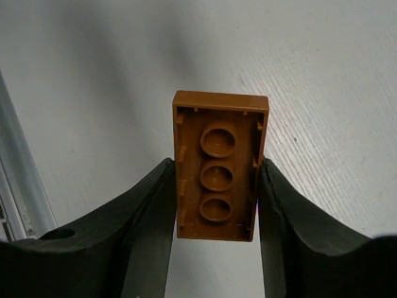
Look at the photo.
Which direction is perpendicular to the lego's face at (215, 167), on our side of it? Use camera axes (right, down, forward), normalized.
(-0.11, 0.49, -0.86)
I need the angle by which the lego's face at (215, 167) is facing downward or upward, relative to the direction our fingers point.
25 degrees upward
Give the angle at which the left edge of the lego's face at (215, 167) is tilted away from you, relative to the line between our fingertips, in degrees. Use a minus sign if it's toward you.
1
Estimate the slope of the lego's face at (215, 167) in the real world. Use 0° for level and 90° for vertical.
38 degrees
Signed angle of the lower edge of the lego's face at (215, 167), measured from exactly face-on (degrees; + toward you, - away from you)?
-32
